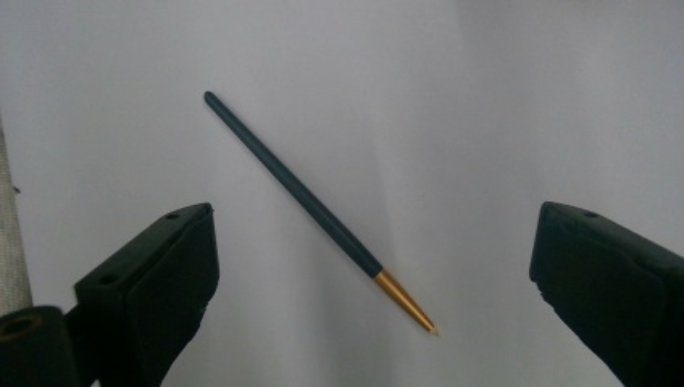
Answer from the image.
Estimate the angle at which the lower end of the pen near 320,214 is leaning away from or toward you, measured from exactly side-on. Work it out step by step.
Ends: lower 436,334; upper 204,93
Axis, upper to lower (right, down, forward): (0.69, 0.72, 0.01)
Result: 1° away from me

